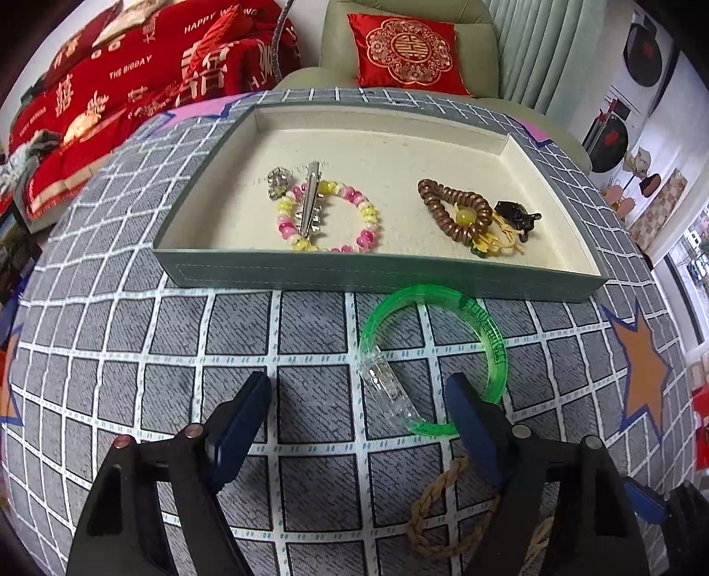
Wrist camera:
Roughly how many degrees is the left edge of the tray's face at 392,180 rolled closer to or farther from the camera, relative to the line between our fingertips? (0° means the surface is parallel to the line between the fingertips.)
4 deg closer to the camera
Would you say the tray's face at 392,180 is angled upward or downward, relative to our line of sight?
upward
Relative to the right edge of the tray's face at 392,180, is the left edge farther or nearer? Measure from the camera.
nearer
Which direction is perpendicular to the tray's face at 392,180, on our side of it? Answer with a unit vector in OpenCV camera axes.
x=0.08, y=-0.55, z=-0.83
